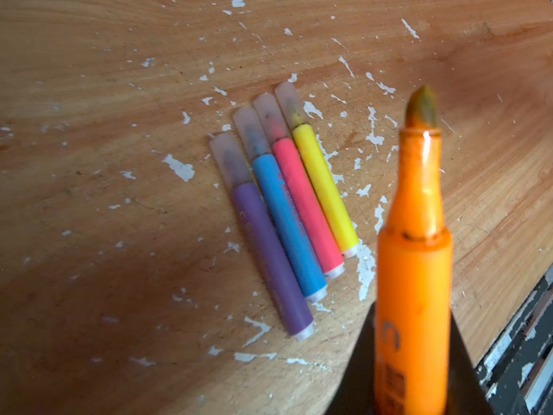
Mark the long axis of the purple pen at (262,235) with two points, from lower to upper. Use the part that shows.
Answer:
(304,339) and (221,134)
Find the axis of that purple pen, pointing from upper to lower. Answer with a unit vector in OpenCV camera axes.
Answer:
x=0.40, y=0.90, z=-0.16
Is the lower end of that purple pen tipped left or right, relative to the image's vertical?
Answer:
right
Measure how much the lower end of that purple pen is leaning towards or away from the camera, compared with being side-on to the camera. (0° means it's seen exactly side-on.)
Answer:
7° towards the camera
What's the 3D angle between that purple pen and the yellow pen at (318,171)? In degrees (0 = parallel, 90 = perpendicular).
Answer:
1°
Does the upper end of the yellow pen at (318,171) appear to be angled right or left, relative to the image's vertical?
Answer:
left
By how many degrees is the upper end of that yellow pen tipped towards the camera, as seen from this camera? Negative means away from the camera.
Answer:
-13
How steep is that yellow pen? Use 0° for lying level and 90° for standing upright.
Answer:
0°
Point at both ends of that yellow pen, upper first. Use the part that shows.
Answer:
(281,83) and (353,255)
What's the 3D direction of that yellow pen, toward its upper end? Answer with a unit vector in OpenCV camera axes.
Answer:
x=-0.38, y=-0.91, z=0.16
